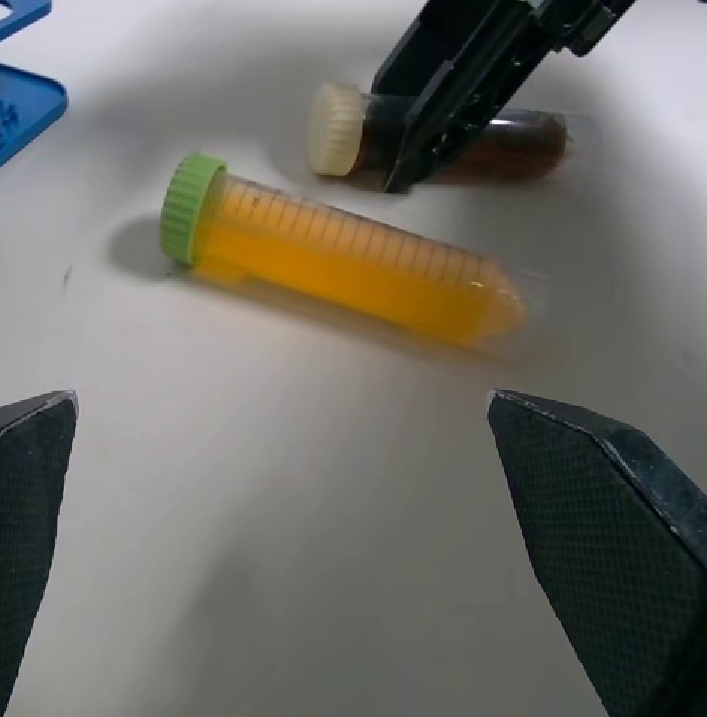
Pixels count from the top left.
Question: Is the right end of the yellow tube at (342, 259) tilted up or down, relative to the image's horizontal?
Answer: Down

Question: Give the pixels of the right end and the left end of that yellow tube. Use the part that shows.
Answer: (533, 322) and (165, 202)

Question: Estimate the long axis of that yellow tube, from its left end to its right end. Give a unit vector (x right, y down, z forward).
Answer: (0.94, 0.34, 0.04)

